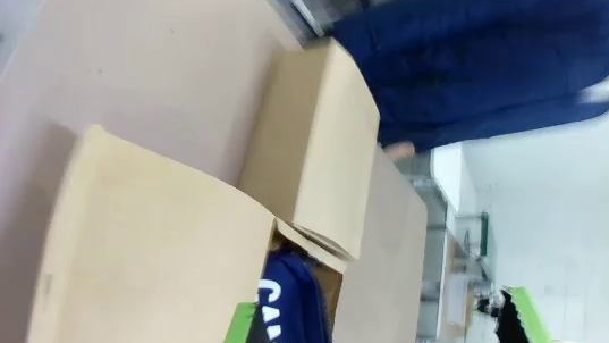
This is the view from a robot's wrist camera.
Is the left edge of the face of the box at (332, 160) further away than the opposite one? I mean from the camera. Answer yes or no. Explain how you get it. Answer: Normal (right, down, forward): x=0.85, y=-0.02, z=-0.53
Result: No
